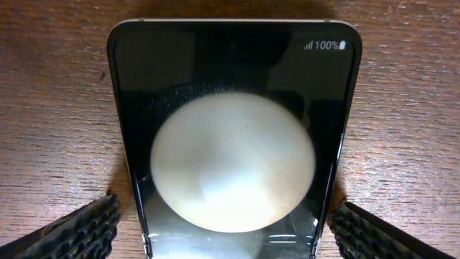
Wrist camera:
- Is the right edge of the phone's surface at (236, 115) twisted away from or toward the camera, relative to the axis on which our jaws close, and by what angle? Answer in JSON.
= {"direction": "away", "degrees": 1}
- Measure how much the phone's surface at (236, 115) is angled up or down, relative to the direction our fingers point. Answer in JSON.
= {"direction": "up", "degrees": 11}
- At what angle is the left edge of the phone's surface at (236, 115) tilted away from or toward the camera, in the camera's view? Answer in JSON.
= {"direction": "toward", "degrees": 2}
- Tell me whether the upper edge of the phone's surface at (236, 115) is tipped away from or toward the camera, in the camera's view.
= Toward.
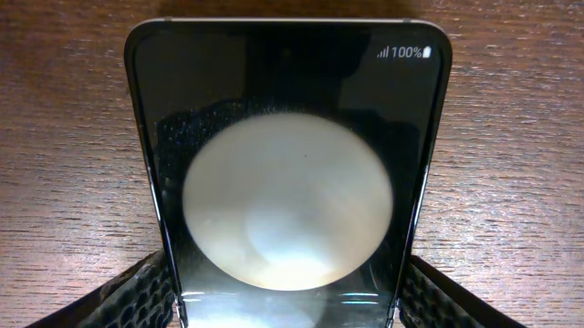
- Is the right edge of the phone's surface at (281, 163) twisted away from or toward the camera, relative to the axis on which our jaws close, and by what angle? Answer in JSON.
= {"direction": "away", "degrees": 1}
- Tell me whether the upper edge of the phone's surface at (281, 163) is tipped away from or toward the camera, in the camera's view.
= Toward.
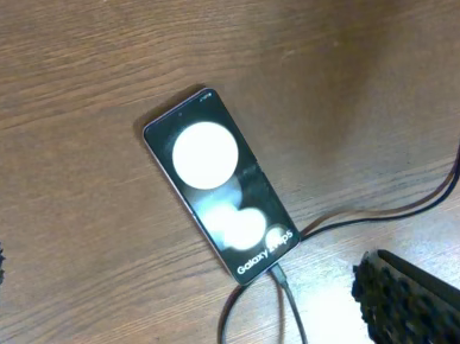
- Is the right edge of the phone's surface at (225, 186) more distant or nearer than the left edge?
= More distant.
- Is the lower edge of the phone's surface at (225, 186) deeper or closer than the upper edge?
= Deeper.
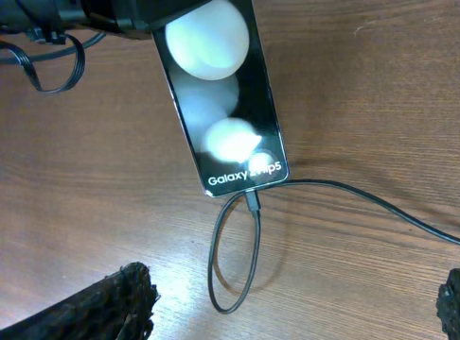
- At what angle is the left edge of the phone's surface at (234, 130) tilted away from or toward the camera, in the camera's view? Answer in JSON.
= {"direction": "away", "degrees": 3}
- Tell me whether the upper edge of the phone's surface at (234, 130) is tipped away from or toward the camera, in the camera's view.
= Toward.
